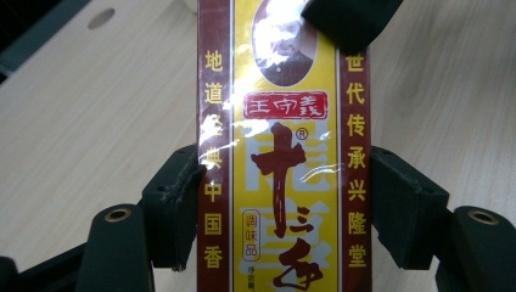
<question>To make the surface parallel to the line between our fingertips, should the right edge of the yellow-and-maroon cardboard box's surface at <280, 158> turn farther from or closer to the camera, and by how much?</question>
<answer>turn it 1° farther from the camera</answer>
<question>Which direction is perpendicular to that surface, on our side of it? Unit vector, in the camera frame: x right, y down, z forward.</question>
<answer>(-0.02, -0.08, -1.00)</answer>
